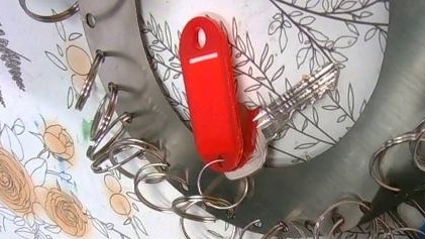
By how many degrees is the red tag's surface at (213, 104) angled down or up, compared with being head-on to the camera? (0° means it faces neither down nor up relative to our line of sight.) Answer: 2° down.
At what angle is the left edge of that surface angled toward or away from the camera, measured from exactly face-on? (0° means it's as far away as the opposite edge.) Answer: 36° away.
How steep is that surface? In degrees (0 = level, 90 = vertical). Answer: 9°.
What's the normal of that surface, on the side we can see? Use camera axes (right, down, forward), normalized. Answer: (-0.58, 0.06, -0.81)
